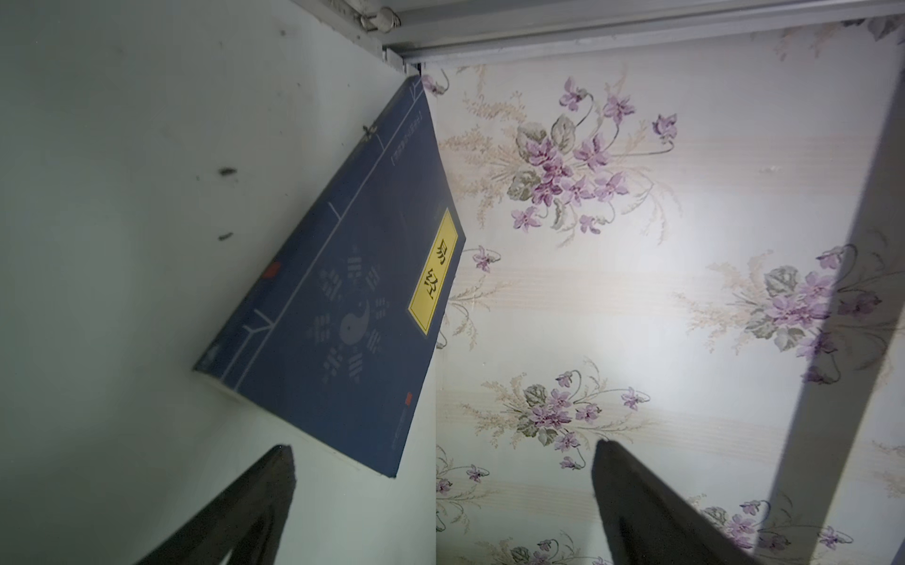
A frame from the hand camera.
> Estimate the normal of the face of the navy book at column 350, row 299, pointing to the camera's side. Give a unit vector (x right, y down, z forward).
[0.94, 0.05, -0.34]
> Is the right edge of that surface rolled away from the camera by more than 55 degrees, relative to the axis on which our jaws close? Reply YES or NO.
YES
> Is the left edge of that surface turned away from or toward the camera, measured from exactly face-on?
toward
